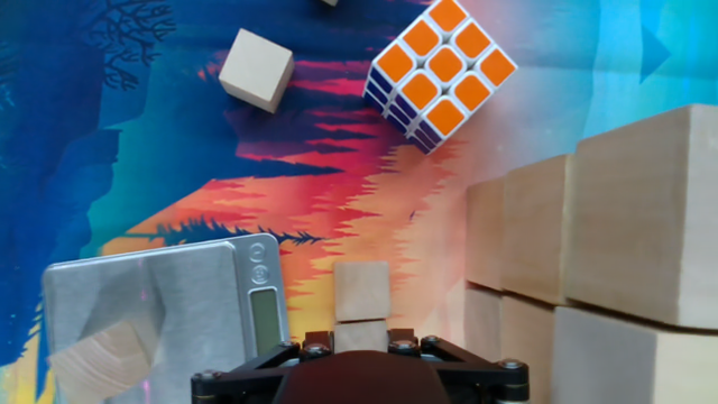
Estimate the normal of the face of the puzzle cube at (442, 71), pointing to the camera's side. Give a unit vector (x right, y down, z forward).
[0.08, -0.06, -0.99]
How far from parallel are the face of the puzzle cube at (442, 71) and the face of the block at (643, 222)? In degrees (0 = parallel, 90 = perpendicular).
89 degrees.
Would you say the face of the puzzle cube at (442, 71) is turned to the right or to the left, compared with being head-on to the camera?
To the right.
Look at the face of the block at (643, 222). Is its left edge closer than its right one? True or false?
False.
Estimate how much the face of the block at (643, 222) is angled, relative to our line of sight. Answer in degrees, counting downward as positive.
-8
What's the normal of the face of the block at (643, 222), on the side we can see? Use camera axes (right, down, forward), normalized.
[-0.99, -0.09, -0.10]
